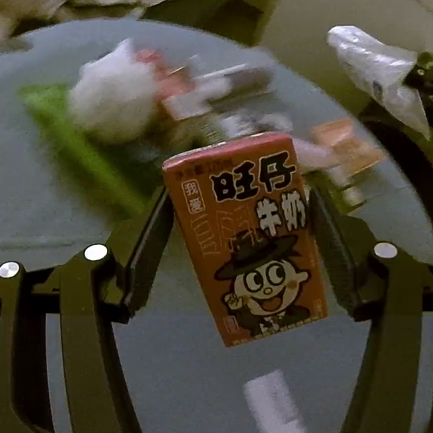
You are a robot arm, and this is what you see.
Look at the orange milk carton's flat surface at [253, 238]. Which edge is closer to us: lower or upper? the upper edge
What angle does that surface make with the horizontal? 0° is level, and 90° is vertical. 42°
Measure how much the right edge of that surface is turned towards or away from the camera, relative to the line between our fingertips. 7° away from the camera
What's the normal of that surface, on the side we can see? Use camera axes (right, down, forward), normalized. [0.06, 0.20, -0.98]
